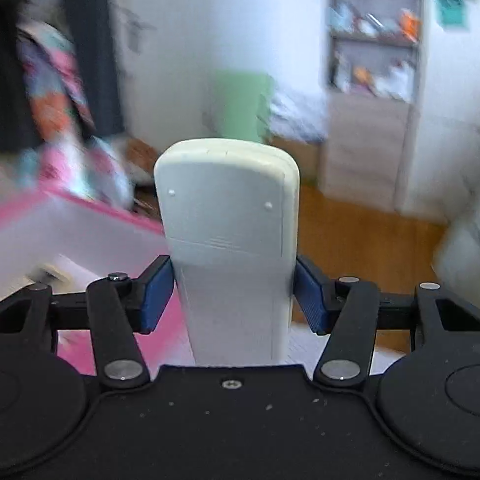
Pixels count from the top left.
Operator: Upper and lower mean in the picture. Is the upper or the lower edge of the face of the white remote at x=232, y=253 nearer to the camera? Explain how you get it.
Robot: Normal (right, down, forward): [-0.22, 0.56, -0.80]
Result: The upper edge
